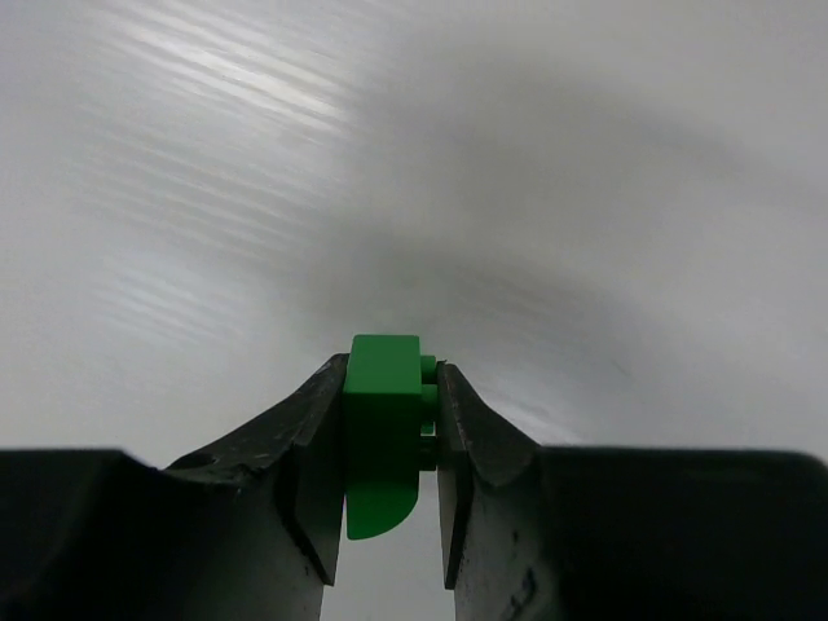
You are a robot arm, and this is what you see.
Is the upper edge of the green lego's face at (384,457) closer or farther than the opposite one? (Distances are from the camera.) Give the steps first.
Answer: Normal (right, down, forward): [0.07, 0.39, -0.92]
Result: Closer
